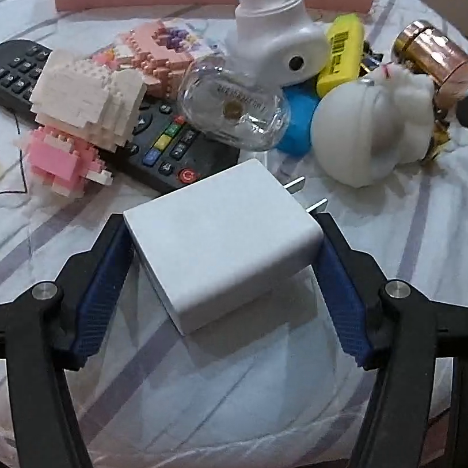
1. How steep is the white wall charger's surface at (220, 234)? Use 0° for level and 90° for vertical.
8 degrees
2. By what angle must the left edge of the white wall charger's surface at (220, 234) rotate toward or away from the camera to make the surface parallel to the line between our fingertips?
turn it toward the camera by 1 degree
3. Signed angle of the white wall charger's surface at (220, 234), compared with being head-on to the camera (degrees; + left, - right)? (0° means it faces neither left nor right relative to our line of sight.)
0
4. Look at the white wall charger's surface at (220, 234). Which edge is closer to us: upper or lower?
the lower edge
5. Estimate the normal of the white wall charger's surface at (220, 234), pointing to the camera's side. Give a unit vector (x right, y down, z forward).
(0.03, -0.50, -0.87)
